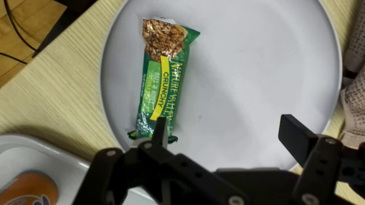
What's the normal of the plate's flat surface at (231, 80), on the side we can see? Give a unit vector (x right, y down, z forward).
[0.07, 0.22, -0.97]
